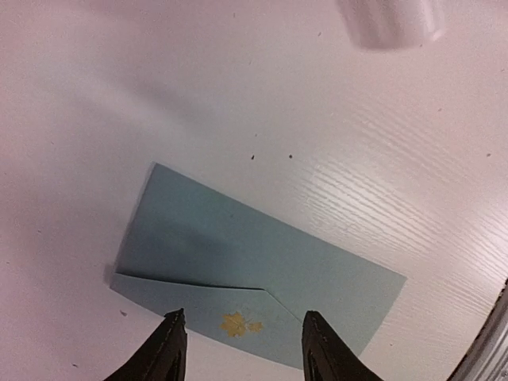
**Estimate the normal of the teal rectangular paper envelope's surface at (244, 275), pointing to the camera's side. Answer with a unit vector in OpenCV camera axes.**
[0.02, 0.05, -1.00]

